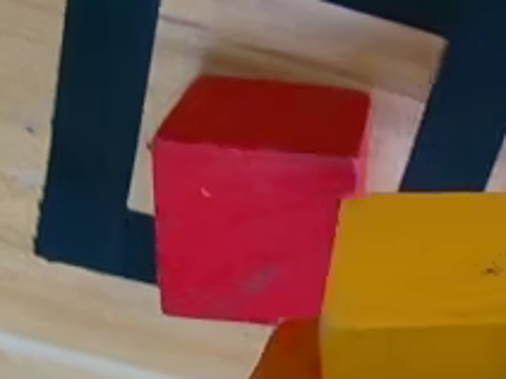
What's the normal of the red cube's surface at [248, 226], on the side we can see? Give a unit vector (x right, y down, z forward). (-0.15, 0.41, -0.90)
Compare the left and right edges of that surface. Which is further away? Left.
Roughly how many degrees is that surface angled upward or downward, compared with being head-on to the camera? 27 deg down.
